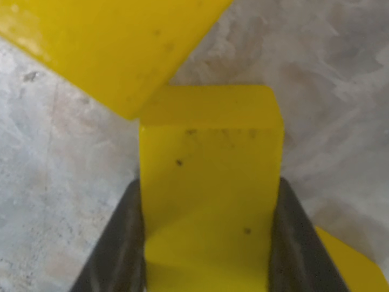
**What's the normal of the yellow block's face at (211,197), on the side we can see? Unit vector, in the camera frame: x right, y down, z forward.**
(-0.05, 0.59, -0.81)

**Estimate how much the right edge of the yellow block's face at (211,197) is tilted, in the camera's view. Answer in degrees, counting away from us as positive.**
-1

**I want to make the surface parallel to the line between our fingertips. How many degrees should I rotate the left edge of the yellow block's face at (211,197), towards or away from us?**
Turn it 1 deg towards us

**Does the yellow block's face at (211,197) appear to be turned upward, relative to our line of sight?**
Nope

